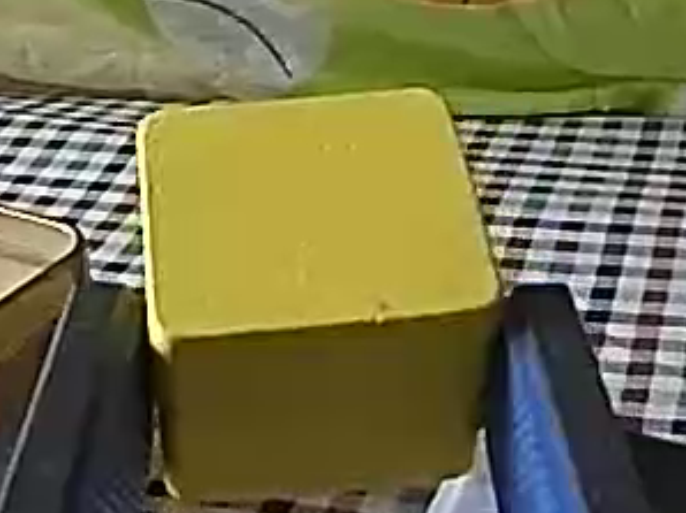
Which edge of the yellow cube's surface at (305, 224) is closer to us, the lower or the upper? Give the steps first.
Normal (right, down, forward): [0.00, -0.63, -0.78]
Result: the lower edge
